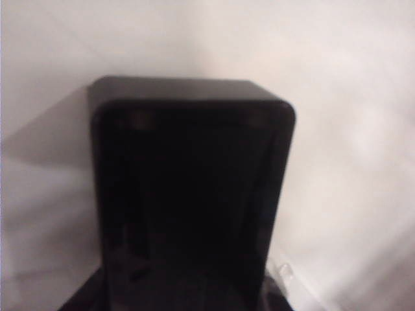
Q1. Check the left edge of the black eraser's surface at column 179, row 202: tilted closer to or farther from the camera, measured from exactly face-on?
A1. Closer.

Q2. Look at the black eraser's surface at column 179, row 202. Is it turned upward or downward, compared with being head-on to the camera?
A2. Down.

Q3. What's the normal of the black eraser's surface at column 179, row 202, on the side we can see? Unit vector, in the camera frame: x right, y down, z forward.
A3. [0.25, 0.34, -0.90]

